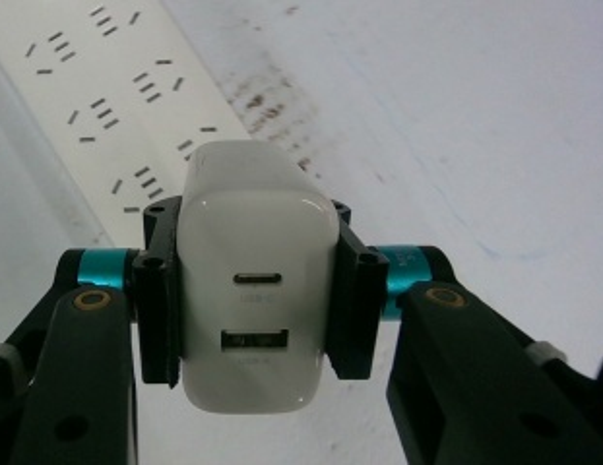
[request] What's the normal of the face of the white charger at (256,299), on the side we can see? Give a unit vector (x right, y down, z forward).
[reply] (0.24, 0.27, -0.93)
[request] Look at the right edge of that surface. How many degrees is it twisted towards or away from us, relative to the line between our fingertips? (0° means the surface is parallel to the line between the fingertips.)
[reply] 1° away
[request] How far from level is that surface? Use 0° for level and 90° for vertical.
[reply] 21°
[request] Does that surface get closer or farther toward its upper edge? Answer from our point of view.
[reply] closer
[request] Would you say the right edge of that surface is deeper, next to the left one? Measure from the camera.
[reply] yes
